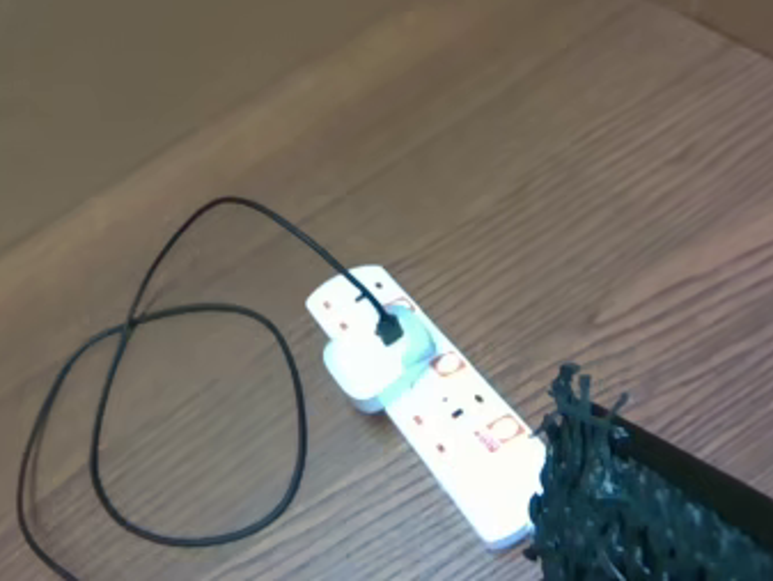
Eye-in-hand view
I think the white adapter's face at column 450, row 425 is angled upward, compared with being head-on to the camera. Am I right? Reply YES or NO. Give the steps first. Normal (right, down, forward): [-0.18, -0.49, -0.85]
Result: YES
